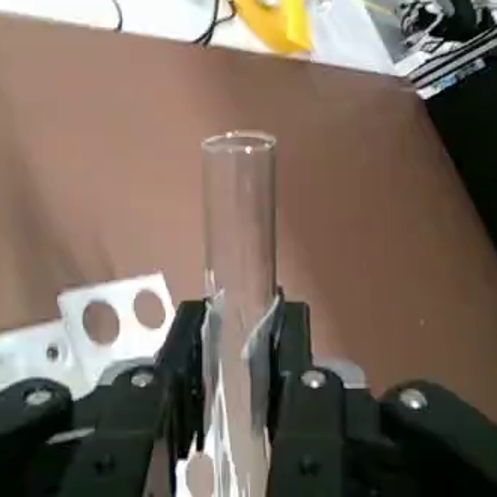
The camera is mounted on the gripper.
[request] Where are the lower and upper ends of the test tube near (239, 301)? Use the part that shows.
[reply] (233, 496) and (245, 131)
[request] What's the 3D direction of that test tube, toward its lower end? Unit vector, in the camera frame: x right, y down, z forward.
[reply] (-0.03, 0.97, 0.24)
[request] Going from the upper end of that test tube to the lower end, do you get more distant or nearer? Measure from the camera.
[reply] more distant
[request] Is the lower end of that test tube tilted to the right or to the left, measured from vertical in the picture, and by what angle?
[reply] left by 2°
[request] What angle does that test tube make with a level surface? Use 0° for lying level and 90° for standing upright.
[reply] 30°
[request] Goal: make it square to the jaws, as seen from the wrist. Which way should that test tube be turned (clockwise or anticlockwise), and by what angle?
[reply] turn it anticlockwise by 3°
